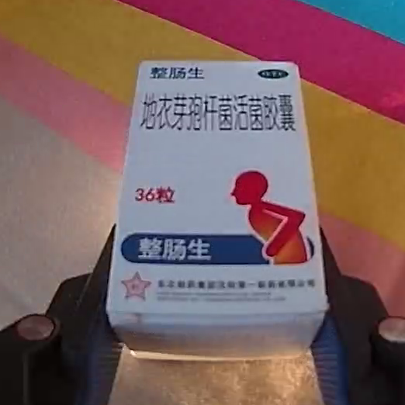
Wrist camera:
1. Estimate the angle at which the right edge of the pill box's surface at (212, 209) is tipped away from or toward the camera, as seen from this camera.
Toward by 1°.
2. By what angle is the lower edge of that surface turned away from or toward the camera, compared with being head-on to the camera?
Toward by 26°.
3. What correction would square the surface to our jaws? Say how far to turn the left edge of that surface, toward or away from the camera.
0°.
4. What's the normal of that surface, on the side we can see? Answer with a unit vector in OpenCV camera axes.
x=-0.03, y=-0.46, z=-0.89
